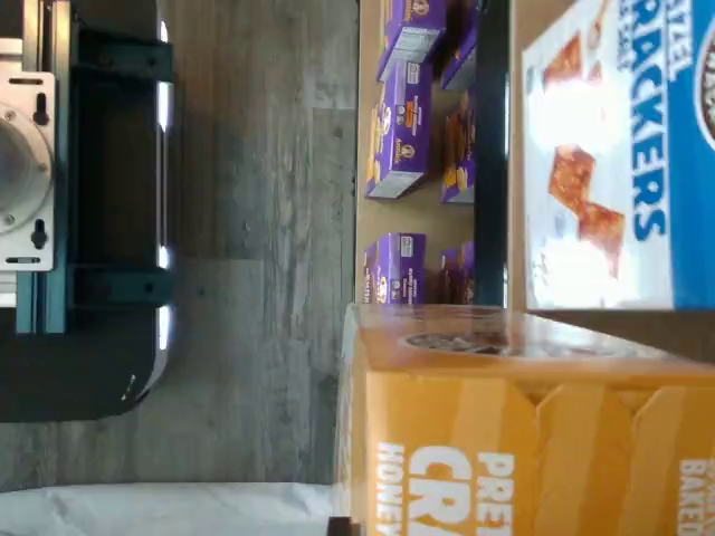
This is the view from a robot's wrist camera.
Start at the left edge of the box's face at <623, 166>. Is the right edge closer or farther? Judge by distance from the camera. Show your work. Normal (right, down, forward): x=-0.99, y=0.00, z=-0.15
Result: Closer
